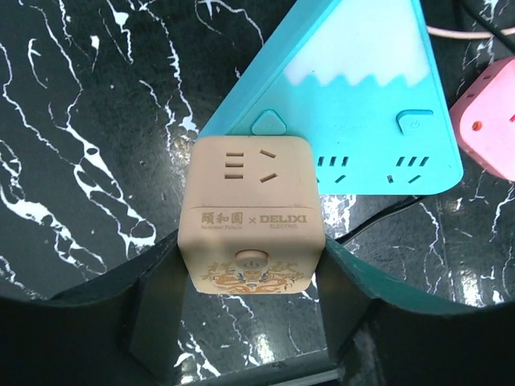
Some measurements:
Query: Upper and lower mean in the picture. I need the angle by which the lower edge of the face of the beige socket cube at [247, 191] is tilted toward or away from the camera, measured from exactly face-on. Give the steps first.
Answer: Normal (right, down, forward): (0.00, -0.60, -0.80)
Result: 37° toward
